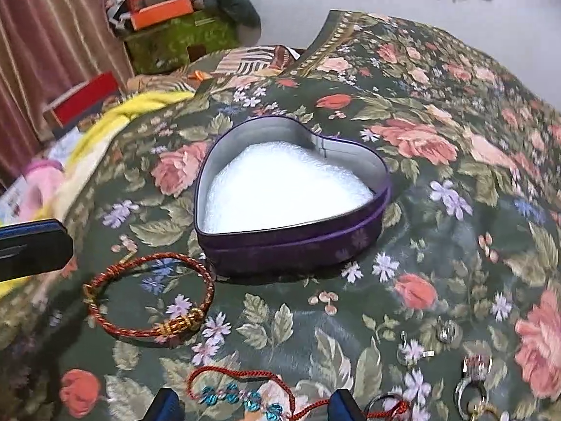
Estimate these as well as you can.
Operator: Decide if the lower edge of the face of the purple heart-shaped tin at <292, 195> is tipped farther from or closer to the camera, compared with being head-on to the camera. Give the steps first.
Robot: Normal (right, down, forward): (-0.09, -0.69, -0.72)
Result: closer to the camera
